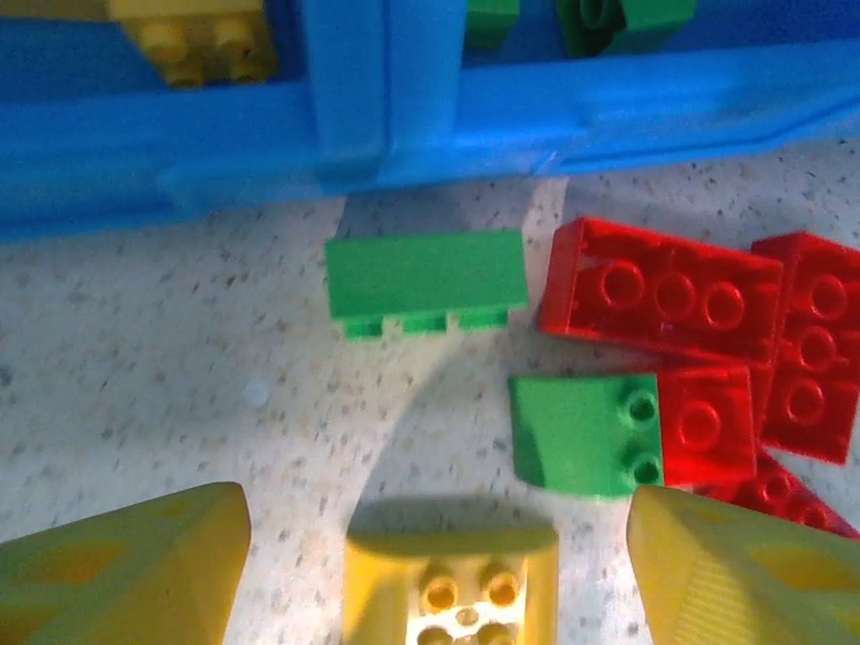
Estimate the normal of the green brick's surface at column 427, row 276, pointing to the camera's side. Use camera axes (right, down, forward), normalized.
(0.16, -0.04, -0.99)
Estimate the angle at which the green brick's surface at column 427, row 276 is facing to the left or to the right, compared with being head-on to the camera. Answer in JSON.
{"direction": "right", "degrees": 9}
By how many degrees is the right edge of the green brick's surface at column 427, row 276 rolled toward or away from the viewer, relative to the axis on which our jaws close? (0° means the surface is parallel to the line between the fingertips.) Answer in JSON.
{"direction": "away", "degrees": 11}
